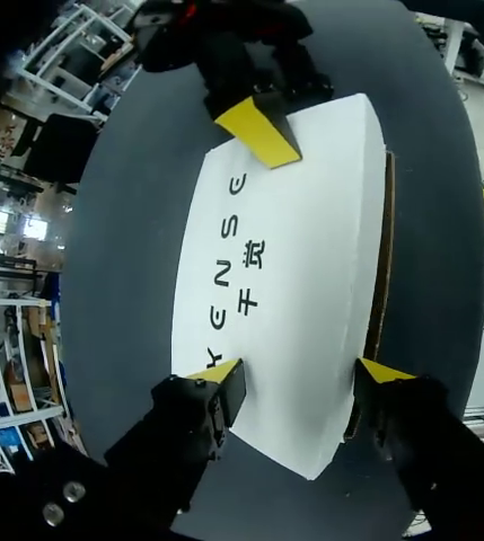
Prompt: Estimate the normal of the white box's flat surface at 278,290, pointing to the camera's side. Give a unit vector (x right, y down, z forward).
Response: [-0.74, -0.07, -0.67]

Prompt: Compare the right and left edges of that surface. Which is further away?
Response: left

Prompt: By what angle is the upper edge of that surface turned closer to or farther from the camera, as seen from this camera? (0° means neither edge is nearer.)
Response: 1 deg farther

